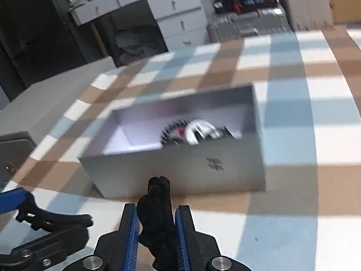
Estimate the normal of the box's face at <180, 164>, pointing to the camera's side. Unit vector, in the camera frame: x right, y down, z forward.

x=-0.19, y=0.59, z=-0.78

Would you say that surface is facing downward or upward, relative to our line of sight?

Down

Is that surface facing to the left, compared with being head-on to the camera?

Yes

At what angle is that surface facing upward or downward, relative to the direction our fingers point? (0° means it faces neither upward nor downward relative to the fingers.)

Down by 25°

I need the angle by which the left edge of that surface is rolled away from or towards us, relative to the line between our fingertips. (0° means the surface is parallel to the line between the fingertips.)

Away by 15°

